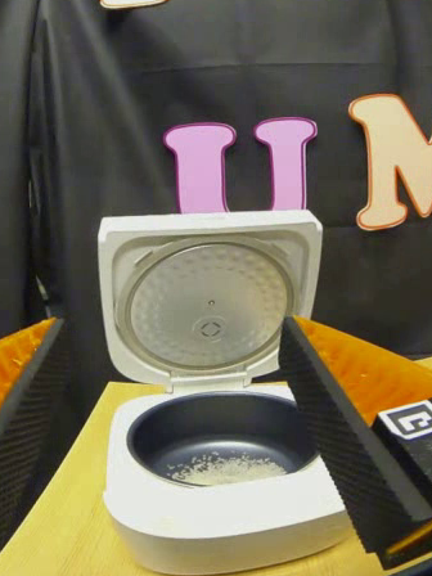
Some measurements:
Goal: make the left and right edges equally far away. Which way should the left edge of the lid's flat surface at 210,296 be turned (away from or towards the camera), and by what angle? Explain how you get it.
Normal (right, down, forward): [0.16, 0.51, -0.84]
Result: Turn it away from the camera by 10 deg.

